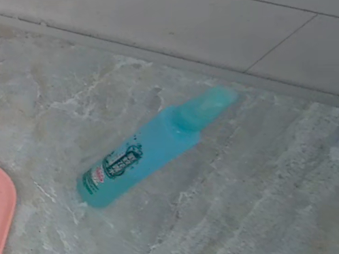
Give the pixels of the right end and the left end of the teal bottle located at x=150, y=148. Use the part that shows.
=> x=228, y=87 and x=83, y=200
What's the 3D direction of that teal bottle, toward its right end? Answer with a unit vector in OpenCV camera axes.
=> x=0.51, y=-0.52, z=-0.69
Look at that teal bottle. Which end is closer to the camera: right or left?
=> The right end.
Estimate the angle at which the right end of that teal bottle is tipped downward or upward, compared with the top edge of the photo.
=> Upward by 38°.
